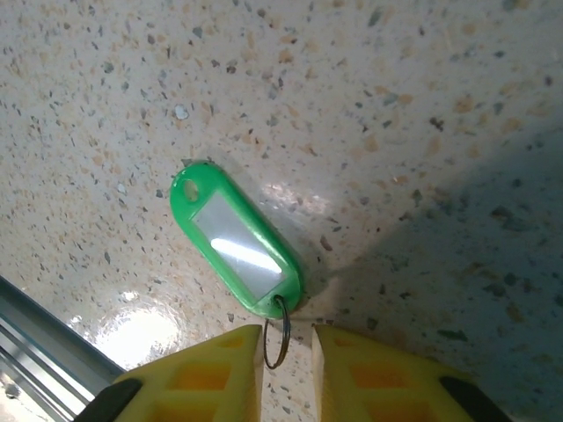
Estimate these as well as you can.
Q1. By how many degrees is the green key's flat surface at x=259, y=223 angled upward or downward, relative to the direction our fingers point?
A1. 7° upward

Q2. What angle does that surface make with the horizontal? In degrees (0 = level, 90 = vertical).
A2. 2°

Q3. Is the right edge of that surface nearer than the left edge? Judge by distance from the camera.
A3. yep

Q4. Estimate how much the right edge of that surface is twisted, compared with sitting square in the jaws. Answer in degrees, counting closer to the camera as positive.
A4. 28

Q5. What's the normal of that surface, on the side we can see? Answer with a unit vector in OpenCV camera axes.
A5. (-0.48, 0.29, -0.83)

